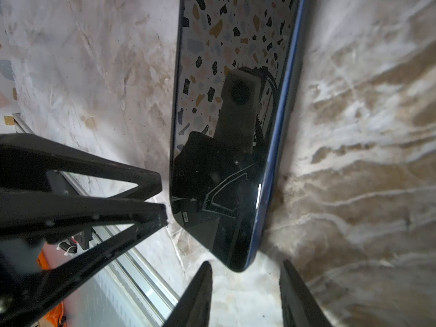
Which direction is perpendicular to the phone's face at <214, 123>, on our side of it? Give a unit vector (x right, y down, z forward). [-0.65, 0.13, -0.75]
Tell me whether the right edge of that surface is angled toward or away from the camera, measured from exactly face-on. Toward the camera
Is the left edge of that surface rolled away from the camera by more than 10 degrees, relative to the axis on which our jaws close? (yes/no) Yes
